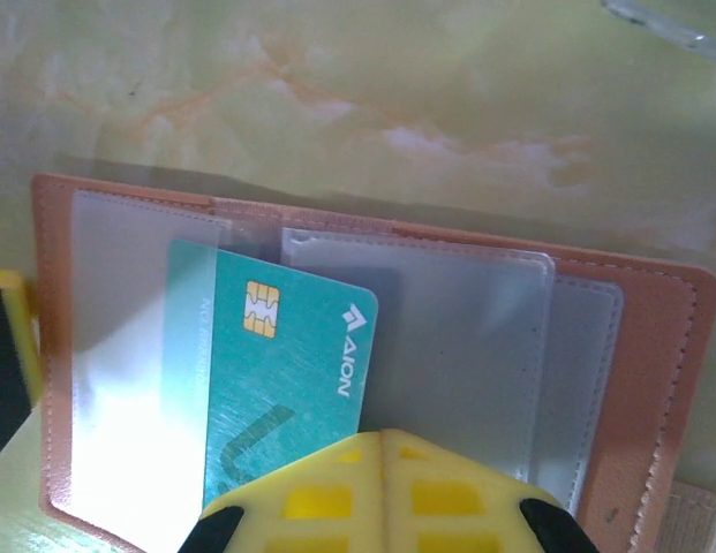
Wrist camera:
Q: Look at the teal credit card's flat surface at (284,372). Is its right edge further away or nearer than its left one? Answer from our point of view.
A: Nearer.
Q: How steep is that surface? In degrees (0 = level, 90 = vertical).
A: 1 deg.
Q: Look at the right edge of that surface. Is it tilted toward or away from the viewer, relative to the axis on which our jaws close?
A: Toward.
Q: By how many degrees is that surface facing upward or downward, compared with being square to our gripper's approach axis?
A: Up by 18 deg.
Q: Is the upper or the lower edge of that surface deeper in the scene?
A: Lower.
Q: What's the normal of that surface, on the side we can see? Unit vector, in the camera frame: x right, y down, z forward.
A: x=-0.38, y=0.12, z=-0.92
